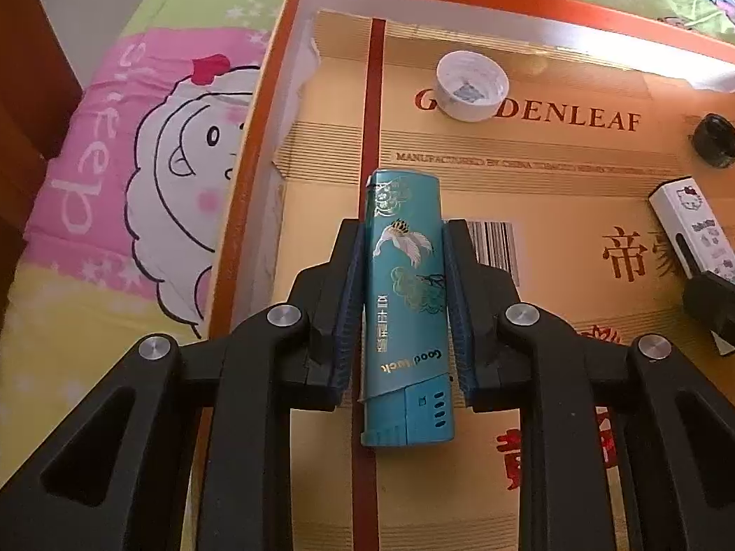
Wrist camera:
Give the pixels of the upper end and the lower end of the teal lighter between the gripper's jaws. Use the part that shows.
(403,169) and (407,449)
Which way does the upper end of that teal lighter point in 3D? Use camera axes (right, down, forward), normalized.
x=0.02, y=-0.98, z=0.18
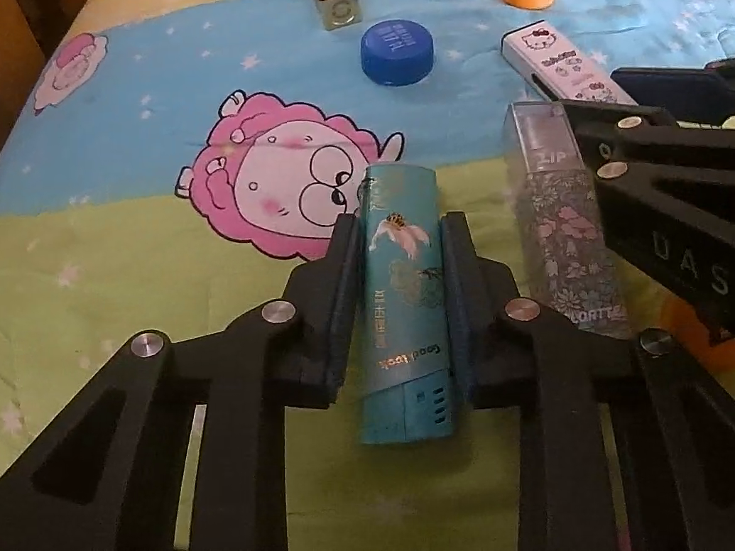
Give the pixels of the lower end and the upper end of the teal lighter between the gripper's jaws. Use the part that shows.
(409,442) and (400,163)
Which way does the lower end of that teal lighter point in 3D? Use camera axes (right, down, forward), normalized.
x=-0.02, y=0.92, z=-0.39
